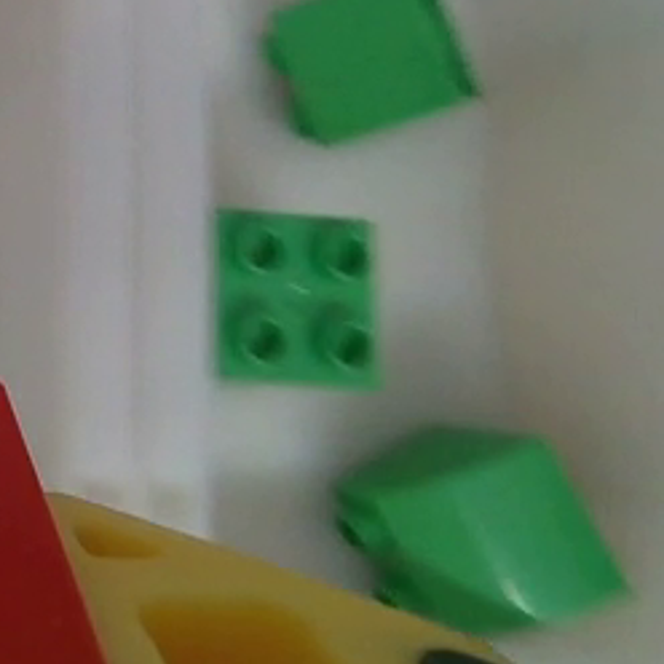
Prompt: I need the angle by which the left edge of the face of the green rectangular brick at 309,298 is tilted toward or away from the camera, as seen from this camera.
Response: 23 degrees toward

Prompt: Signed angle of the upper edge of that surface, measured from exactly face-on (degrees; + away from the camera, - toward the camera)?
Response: 2

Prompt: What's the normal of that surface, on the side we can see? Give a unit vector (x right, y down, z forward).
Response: (0.40, 0.00, -0.92)

